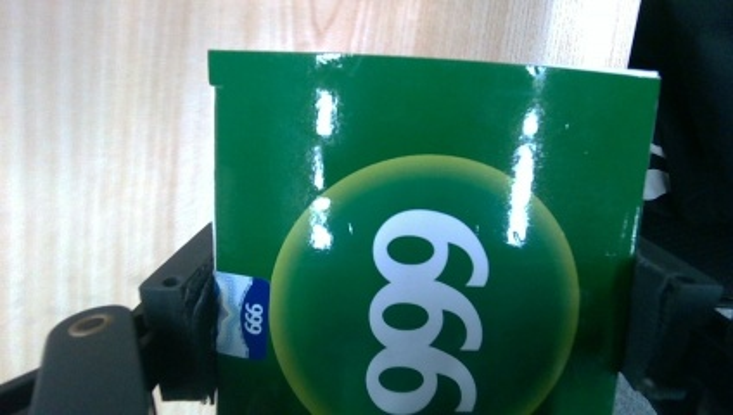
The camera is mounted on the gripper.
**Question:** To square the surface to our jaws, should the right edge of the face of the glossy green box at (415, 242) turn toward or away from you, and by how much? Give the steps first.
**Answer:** Normal (right, down, forward): [-0.02, 0.13, -0.99]
Line between the fingertips: [1.00, 0.01, 0.00]
Result: turn it away from me by 1 degree

